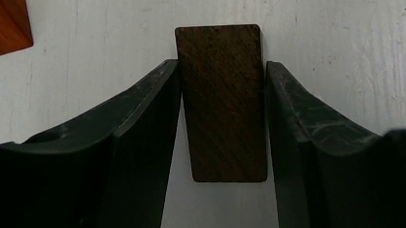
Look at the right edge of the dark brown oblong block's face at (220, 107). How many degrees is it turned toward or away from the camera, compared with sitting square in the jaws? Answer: Toward by 5 degrees
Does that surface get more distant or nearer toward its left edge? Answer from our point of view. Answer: More distant
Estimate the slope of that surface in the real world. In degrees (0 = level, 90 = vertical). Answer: 19 degrees
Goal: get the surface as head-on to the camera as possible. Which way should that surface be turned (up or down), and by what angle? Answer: Turn it up by 25 degrees
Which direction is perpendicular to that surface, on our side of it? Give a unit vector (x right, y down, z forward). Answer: [-0.18, 0.44, -0.88]
